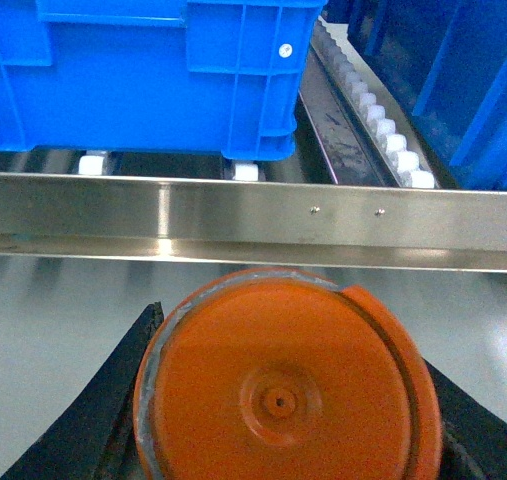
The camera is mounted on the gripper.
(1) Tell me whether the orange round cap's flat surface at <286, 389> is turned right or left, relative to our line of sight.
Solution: Right
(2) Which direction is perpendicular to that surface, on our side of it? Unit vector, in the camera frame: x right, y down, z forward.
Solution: [0.07, -0.28, -0.96]
